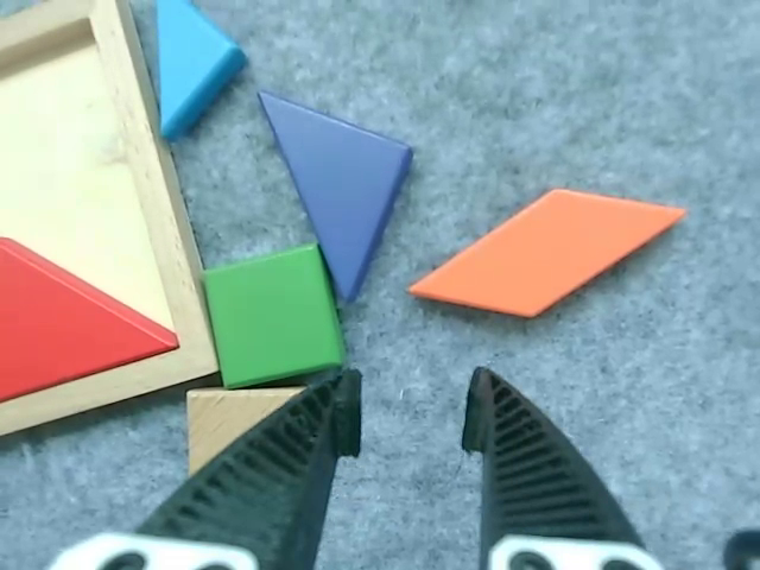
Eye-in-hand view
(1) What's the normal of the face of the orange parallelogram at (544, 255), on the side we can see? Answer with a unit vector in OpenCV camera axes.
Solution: (-0.15, -0.02, -0.99)
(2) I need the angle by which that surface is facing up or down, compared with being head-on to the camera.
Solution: 4° up.
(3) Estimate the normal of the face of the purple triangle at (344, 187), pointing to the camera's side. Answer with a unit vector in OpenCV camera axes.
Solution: (-0.15, -0.02, -0.99)
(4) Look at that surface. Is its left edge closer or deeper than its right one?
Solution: Deeper.
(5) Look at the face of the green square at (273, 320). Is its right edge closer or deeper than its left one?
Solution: Closer.
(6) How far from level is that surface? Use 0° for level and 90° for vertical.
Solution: 3°.
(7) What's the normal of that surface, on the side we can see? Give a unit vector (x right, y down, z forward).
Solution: (-0.16, -0.04, -0.99)
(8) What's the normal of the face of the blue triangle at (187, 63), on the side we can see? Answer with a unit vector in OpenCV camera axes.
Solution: (-0.15, -0.01, -0.99)
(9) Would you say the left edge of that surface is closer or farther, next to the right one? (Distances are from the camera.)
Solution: Farther.
